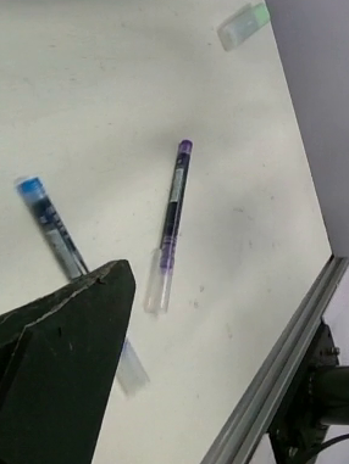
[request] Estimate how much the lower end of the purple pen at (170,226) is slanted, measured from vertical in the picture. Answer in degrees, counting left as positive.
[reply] 11
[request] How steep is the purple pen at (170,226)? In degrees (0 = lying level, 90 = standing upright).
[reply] 2°
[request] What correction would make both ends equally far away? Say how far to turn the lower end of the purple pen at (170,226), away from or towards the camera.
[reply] Turn it away from the camera by 23°
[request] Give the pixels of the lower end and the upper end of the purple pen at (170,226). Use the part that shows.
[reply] (154,314) and (187,140)
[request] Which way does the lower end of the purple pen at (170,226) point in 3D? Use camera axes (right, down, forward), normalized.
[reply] (-0.16, 0.91, -0.37)
